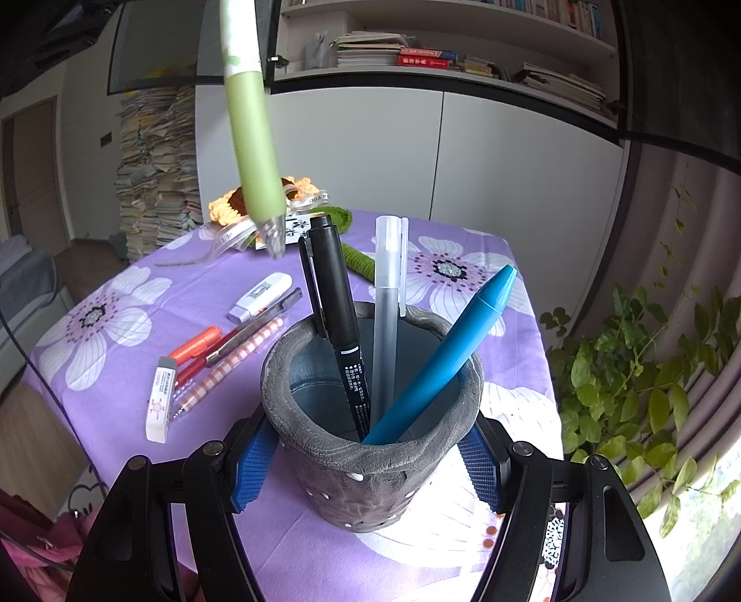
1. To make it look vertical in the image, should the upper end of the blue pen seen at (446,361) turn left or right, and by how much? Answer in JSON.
{"turn": "left", "degrees": 38}
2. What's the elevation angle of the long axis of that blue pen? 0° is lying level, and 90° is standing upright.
59 deg
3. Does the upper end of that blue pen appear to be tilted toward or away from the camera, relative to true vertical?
away
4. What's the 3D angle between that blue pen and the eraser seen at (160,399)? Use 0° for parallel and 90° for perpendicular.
68 deg
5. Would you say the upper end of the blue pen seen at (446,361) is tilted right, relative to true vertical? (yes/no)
yes
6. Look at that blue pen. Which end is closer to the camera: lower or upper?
upper
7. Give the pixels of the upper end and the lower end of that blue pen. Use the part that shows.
(512,267) and (371,449)
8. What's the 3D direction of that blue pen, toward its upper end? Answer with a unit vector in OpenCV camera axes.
(0.51, -0.82, -0.26)
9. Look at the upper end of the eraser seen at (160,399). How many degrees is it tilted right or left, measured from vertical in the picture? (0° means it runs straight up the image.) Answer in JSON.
{"direction": "right", "degrees": 10}
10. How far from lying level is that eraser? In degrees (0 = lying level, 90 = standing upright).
15 deg
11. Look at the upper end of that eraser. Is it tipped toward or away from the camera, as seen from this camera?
away
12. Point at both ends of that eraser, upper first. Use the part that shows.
(169,357) and (154,441)
